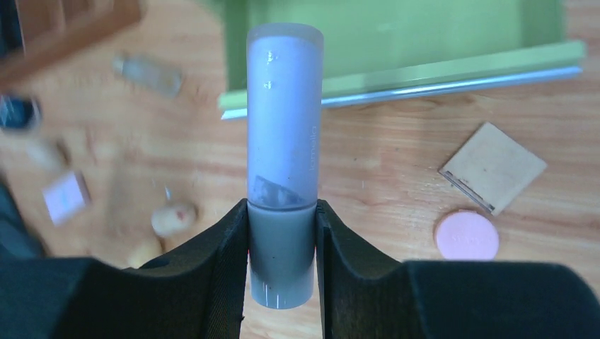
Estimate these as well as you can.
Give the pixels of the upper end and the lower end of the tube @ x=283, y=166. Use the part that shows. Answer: x=287, y=23 and x=278, y=308
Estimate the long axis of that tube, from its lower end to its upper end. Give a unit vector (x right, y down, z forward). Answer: (0.04, -0.99, -0.17)
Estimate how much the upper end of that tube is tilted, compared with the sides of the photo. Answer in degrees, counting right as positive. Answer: 2
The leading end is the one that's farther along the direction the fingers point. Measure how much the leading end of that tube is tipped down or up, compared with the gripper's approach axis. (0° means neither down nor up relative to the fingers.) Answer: up by 50°
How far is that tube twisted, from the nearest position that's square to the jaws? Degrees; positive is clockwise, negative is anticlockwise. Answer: 3
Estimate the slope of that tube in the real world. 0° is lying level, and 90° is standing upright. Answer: 10°
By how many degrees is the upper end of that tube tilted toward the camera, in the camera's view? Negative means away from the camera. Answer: 11
